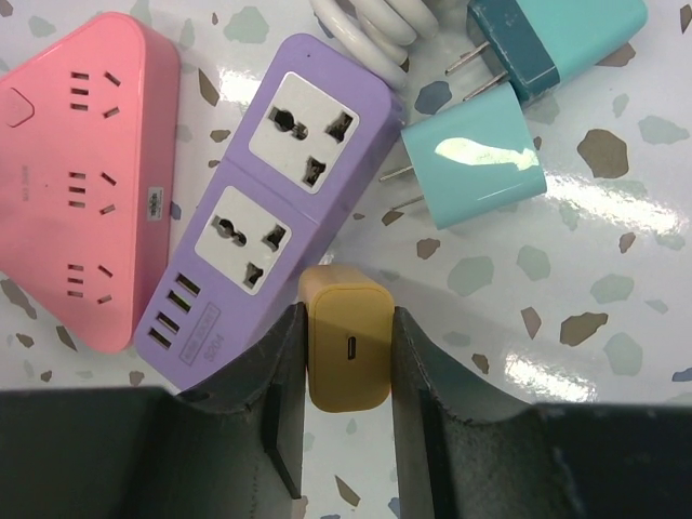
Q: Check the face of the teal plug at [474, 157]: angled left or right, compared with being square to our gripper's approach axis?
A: Left.
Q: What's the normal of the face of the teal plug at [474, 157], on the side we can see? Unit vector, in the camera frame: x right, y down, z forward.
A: x=-0.26, y=0.15, z=-0.96
